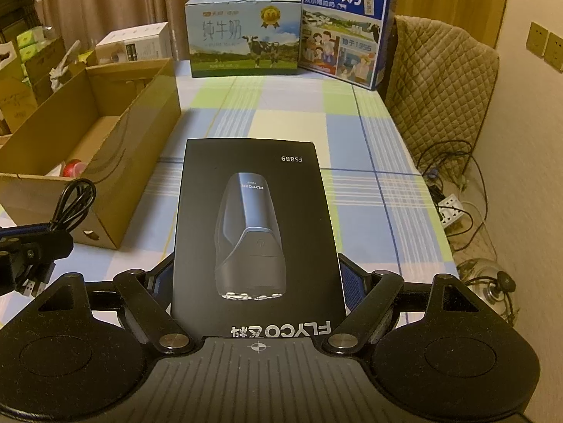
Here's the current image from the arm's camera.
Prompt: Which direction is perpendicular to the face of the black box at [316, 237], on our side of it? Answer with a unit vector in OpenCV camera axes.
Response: (0.17, -0.49, -0.86)

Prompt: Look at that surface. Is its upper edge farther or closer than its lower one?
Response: Farther

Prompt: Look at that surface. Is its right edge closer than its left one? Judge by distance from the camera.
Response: No

